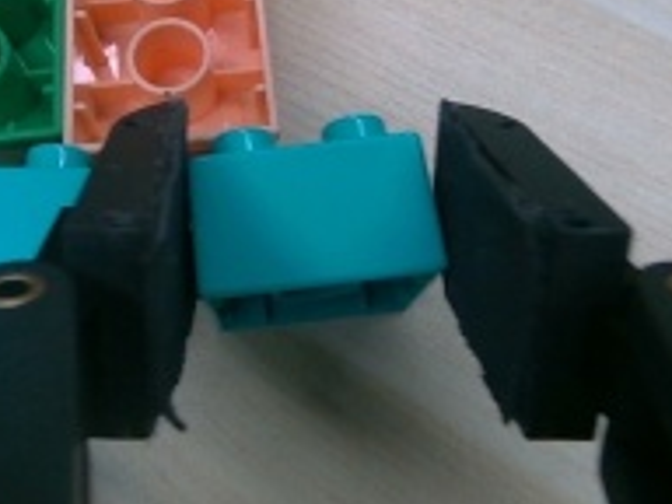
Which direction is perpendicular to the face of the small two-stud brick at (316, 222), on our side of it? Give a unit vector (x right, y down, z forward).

[0.10, -0.18, -0.98]

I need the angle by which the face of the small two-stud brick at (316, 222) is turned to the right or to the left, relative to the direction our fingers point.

1° left

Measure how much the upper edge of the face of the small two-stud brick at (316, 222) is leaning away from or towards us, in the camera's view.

13° away

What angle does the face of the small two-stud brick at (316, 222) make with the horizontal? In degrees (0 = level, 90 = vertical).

3°

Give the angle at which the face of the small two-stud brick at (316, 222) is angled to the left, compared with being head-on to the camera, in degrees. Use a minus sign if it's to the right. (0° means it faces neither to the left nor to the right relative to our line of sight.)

-4

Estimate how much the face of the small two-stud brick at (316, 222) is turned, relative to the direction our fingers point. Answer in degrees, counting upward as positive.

39

